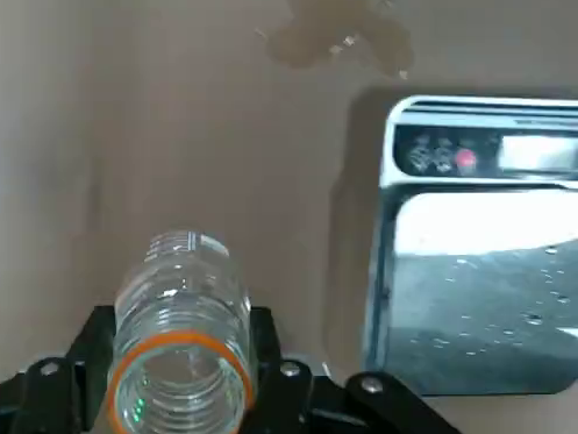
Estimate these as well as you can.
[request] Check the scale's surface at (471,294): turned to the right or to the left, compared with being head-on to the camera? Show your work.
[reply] Normal (right, down, forward): x=0.18, y=0.22, z=-0.96
Result: right
